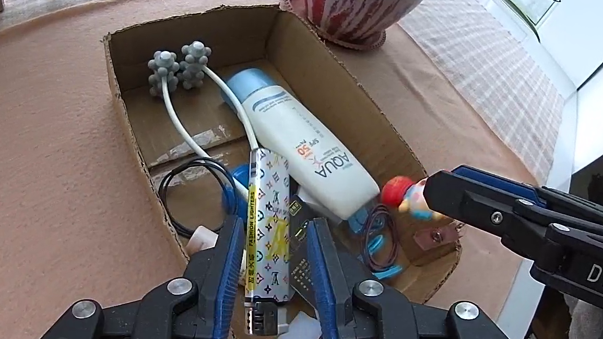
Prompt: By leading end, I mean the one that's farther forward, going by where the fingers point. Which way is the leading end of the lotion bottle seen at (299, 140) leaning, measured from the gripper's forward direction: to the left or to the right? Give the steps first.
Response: Ends: upper (237, 70); lower (360, 211)
Axis, lower to upper (right, down, forward): [-0.60, -0.73, 0.32]
Fingers: [-0.09, -0.35, 0.93]
Result: Left

